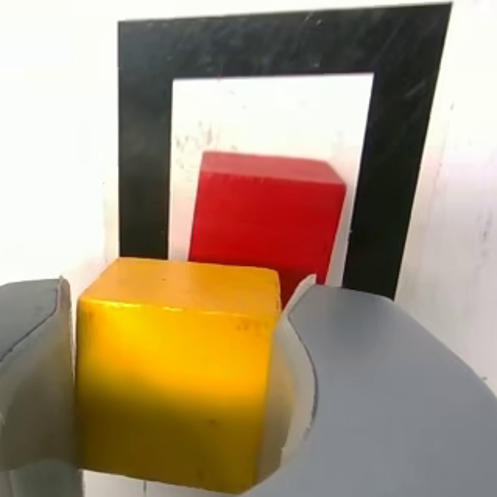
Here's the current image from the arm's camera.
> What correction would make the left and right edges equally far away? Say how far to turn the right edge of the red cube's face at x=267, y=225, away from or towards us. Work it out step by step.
Normal (right, down, forward): [0.06, 0.22, -0.97]
Result: turn it towards us by 5°
